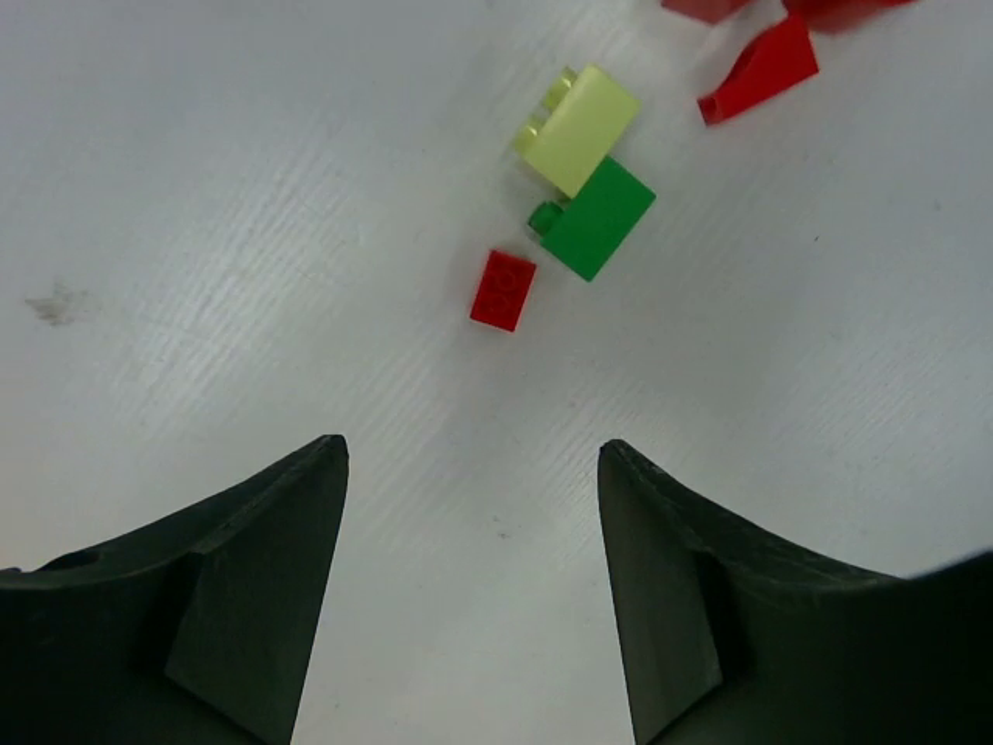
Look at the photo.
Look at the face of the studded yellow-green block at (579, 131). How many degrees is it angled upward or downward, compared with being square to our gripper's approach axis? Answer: 36° upward
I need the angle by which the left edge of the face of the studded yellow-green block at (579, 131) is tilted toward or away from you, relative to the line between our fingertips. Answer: 1° toward me
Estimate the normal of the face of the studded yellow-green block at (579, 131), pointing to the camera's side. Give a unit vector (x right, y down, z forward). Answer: [0.02, 0.24, -0.97]
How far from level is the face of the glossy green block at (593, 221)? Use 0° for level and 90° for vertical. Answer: 1°
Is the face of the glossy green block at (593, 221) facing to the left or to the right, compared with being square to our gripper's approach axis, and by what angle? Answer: 3° to the right
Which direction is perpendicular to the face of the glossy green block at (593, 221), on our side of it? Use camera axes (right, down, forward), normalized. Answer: [0.04, 0.28, -0.96]
